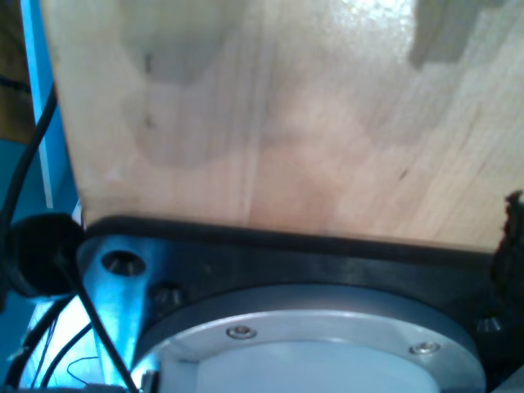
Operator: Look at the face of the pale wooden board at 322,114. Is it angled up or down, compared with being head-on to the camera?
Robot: down
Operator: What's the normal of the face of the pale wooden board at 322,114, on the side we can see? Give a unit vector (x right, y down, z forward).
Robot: [-0.02, 0.71, -0.70]
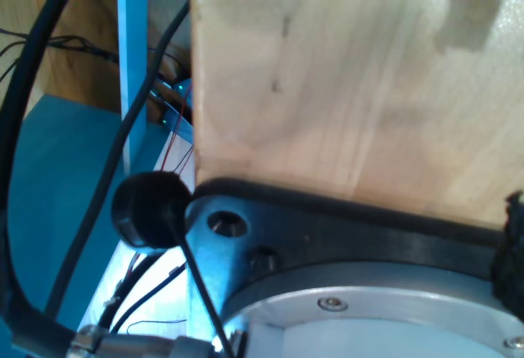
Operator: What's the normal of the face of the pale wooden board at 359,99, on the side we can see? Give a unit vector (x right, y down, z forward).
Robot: [-0.17, 0.70, -0.69]
